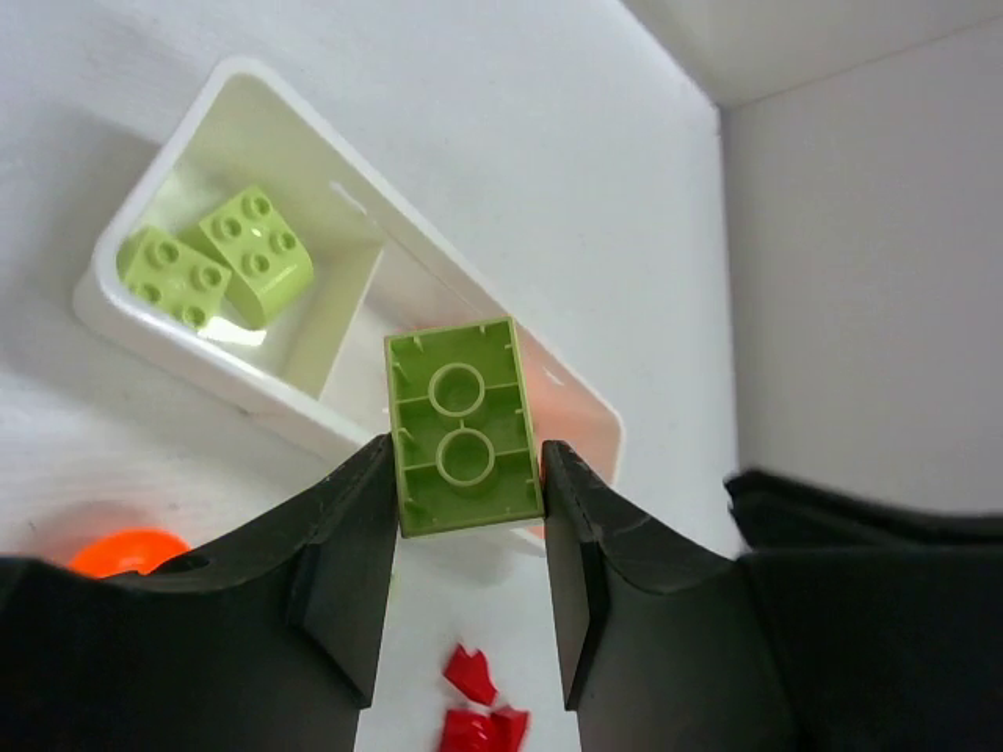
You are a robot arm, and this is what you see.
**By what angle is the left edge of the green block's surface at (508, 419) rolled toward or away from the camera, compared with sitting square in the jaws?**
Away from the camera by 4 deg.

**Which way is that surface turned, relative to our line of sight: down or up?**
Up.

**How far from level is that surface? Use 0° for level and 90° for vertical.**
56 deg.

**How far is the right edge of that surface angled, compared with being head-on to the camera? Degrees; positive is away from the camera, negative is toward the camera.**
-4

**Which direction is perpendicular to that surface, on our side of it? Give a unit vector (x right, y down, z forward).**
[-0.09, -0.23, -0.97]

